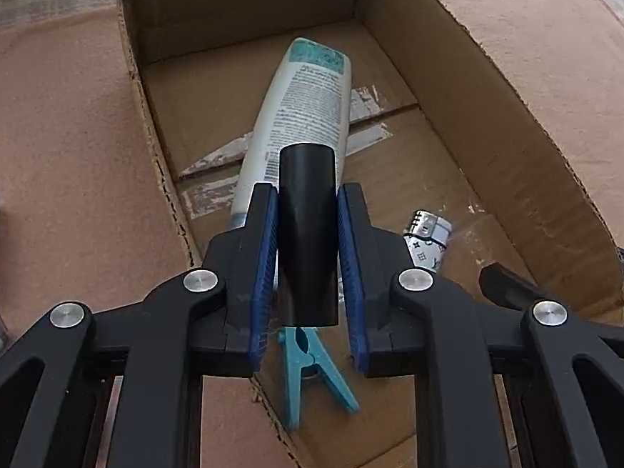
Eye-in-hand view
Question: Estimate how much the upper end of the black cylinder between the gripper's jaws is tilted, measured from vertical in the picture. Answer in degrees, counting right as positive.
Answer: -2

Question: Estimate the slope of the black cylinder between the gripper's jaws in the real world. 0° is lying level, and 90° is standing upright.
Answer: 15 deg

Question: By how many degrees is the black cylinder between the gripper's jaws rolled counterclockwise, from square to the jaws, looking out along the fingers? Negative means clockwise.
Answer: 3

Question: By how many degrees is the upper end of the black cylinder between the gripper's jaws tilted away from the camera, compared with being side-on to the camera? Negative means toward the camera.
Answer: 4

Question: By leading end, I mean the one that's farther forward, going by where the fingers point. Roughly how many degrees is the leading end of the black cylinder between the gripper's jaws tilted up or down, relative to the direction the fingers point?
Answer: Up by 51 deg

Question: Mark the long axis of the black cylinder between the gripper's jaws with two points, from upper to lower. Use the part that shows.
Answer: (306, 144) and (312, 327)

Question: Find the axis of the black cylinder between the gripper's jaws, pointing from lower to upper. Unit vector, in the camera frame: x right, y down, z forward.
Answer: [-0.04, -1.00, 0.07]

